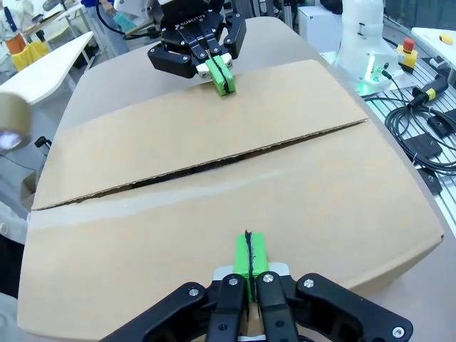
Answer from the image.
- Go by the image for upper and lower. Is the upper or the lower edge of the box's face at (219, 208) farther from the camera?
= The upper edge.
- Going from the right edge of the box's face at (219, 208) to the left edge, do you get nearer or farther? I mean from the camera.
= Farther.
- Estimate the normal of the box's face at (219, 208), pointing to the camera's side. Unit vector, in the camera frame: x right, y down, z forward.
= [-0.16, -0.59, -0.79]
